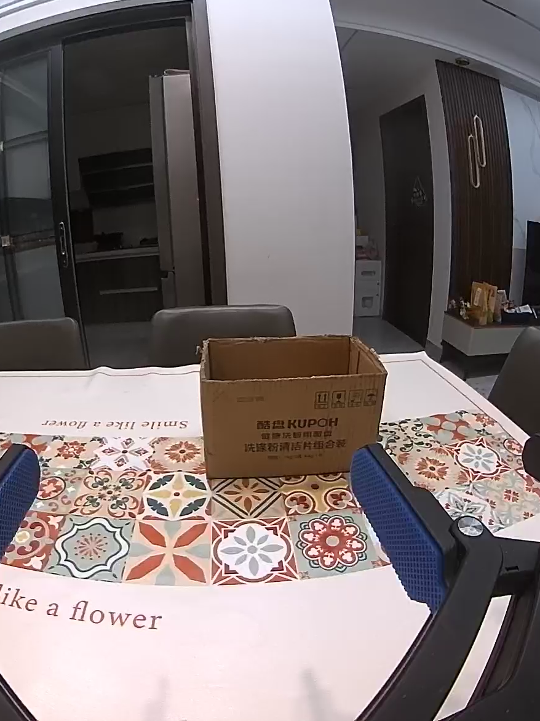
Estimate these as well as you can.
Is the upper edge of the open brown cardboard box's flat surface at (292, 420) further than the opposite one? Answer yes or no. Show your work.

Normal (right, down, forward): (0.09, 0.40, -0.91)
Result: No

